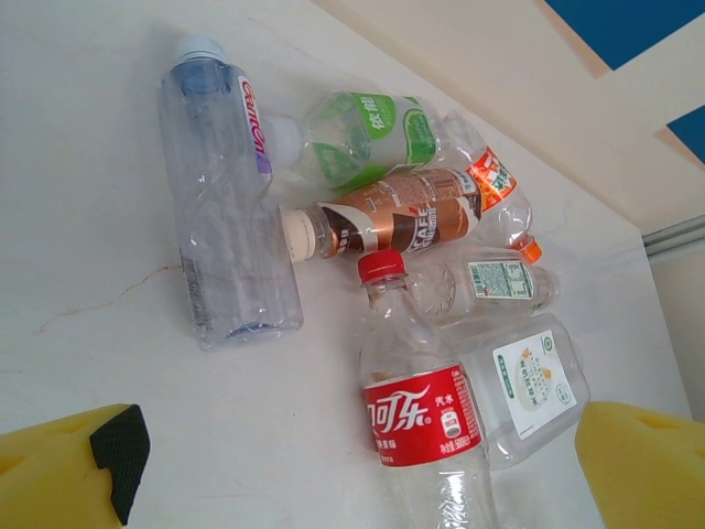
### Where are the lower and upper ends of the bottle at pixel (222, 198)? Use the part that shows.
(246, 342) and (197, 37)

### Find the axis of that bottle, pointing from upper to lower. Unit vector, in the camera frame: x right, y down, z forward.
x=0.21, y=0.96, z=-0.18

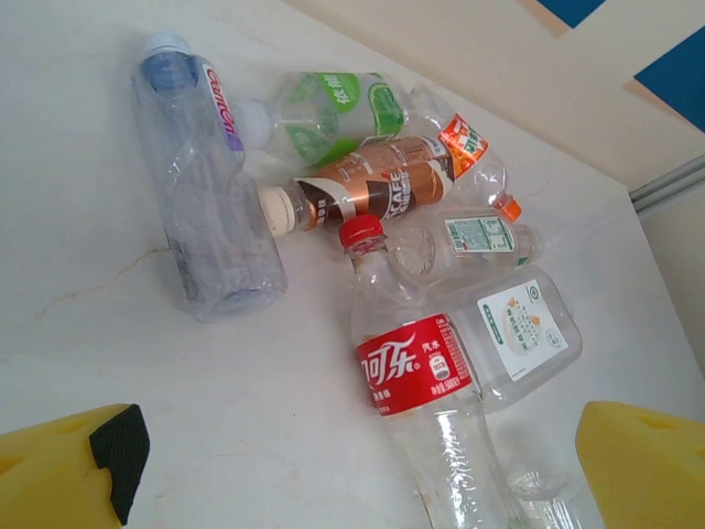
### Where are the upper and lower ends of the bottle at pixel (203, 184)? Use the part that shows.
(155, 34) and (244, 313)

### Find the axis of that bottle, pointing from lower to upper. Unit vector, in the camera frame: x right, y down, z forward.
x=-0.35, y=-0.92, z=0.19

